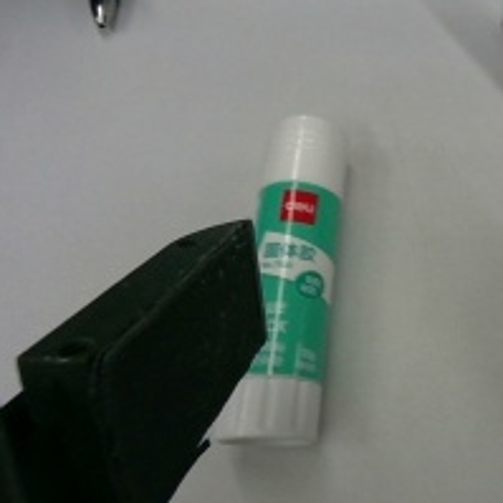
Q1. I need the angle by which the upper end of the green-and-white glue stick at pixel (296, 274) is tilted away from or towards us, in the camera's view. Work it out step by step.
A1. Ends: upper (305, 115); lower (288, 446)
Axis, lower to upper (right, down, forward): [0.07, -0.92, 0.38]
Result: Away by 22°.

